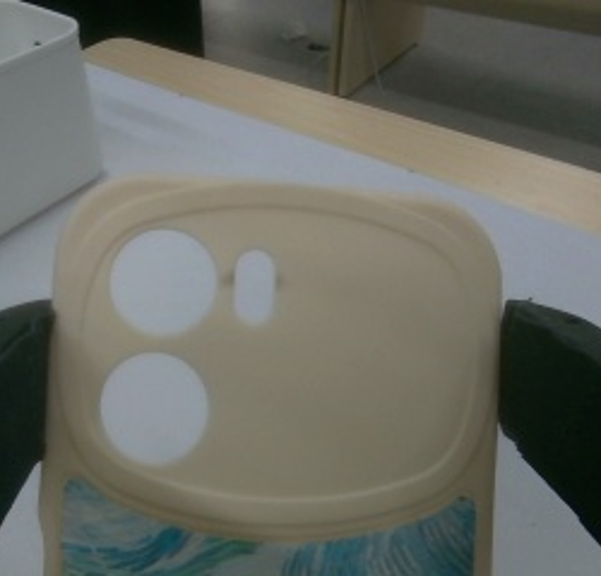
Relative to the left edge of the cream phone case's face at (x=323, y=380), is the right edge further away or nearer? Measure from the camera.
further away
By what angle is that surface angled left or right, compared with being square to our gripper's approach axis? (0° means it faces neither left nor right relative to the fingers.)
0 degrees
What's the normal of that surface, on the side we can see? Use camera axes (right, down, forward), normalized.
(0.15, 0.02, -0.99)
